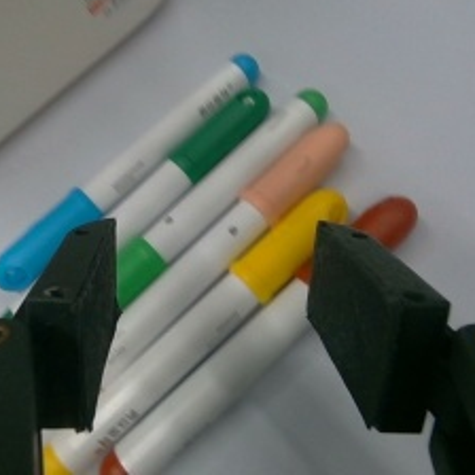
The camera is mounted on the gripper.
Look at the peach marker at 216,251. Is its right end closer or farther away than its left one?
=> Farther away
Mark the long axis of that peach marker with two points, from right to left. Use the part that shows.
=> 341,125 and 92,374
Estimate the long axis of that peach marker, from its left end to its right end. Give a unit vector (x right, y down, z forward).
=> [0.69, -0.70, 0.20]
